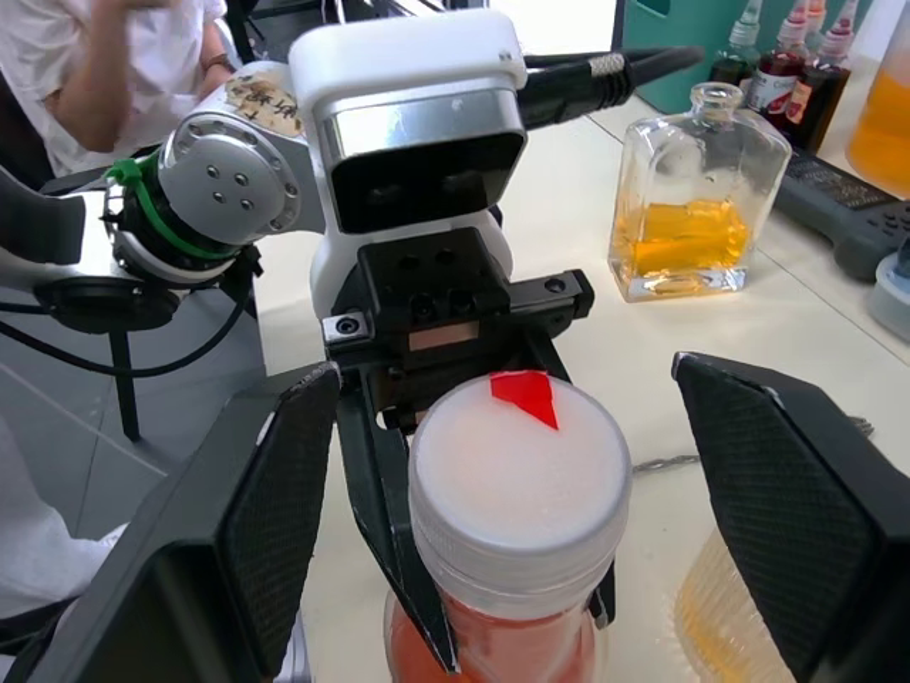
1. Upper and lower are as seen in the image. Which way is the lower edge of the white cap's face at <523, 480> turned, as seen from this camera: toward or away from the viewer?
Toward.
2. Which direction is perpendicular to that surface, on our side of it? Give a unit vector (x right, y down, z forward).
x=0.01, y=-0.72, z=-0.70
